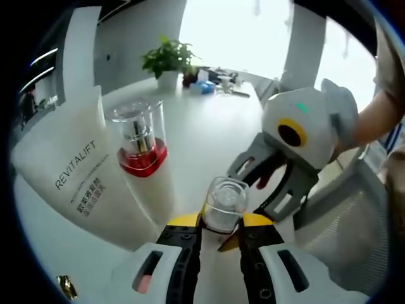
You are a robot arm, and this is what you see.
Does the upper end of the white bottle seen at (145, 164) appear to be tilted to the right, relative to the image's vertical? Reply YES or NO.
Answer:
NO
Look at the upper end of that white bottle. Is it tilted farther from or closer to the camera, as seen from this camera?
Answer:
Closer to the camera.
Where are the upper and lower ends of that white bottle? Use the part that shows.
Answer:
(132, 100) and (169, 225)
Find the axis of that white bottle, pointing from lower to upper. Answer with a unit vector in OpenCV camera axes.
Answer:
x=-0.03, y=-0.87, z=-0.50
